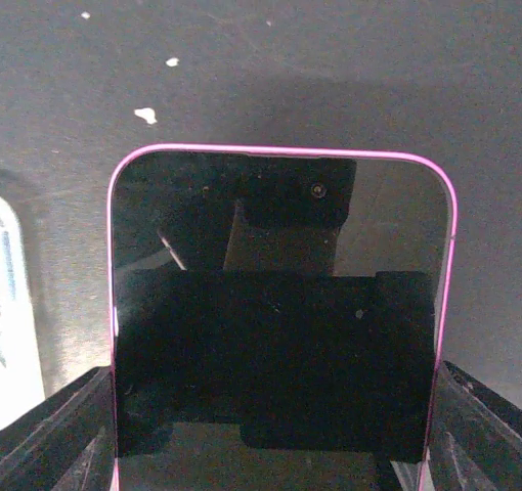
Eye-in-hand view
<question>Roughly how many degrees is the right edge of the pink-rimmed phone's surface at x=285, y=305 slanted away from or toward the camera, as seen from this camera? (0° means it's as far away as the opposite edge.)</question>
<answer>4° away</answer>
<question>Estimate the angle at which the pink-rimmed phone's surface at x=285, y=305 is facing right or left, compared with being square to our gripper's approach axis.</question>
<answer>2° right</answer>
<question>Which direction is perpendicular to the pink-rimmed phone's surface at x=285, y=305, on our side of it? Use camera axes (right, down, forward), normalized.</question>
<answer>[0.01, 0.02, -1.00]</answer>
